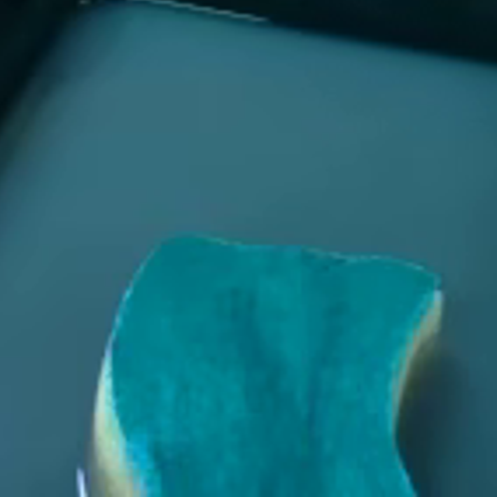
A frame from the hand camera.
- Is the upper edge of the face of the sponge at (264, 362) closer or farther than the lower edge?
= farther
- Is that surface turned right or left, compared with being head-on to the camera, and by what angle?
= 5 deg right
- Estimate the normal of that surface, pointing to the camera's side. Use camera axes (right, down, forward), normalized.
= x=0.06, y=-0.64, z=-0.77
